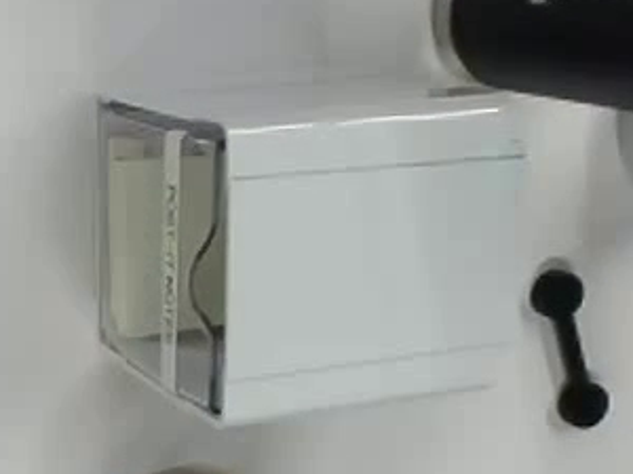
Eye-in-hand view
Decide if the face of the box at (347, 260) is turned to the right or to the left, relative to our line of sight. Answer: To the right
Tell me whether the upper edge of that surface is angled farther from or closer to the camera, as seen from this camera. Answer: Closer to the camera
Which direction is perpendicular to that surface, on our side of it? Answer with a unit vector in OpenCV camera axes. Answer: [0.48, 0.19, -0.85]
